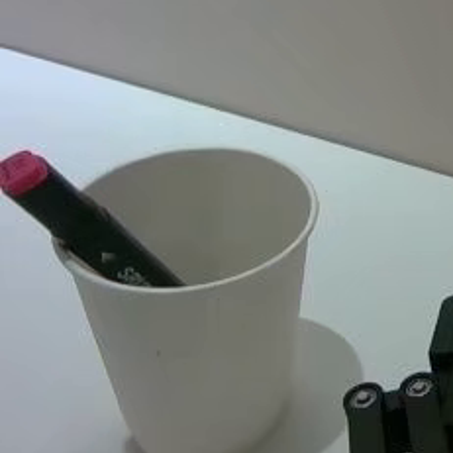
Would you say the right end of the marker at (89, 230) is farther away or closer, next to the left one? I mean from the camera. Farther away
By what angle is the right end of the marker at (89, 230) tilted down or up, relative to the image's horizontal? Down by 39 degrees
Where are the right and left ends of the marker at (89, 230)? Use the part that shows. (170, 296) and (2, 160)
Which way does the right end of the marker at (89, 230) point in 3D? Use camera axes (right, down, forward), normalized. [0.50, 0.55, 0.67]
